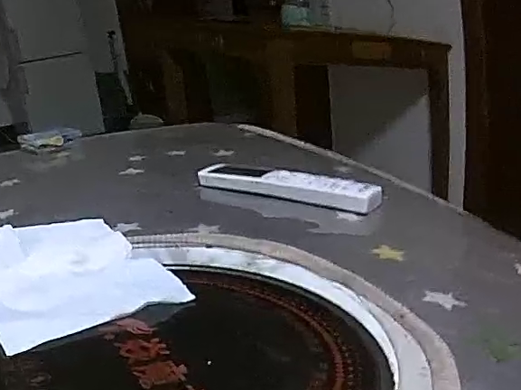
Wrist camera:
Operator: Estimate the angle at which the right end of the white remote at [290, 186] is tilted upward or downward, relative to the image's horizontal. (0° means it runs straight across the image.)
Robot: down by 8°
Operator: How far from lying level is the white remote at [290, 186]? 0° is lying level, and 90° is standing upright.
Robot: 1°
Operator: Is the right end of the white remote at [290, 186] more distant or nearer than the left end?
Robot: nearer
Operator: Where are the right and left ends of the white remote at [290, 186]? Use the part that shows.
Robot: [382, 202] and [198, 176]
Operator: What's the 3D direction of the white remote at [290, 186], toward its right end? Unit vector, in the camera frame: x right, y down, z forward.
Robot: (0.91, 0.09, -0.40)
